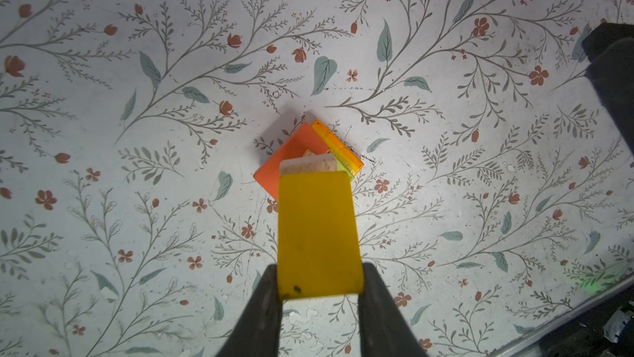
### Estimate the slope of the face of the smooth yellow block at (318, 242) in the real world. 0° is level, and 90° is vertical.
40°

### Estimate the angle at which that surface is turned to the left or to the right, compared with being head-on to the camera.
2° to the left

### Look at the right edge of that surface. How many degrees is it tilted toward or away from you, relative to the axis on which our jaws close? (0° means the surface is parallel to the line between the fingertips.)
2° toward me

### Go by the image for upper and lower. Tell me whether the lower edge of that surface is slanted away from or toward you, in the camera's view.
toward me

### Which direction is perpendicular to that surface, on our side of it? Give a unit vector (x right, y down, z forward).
(-0.04, -0.37, -0.93)

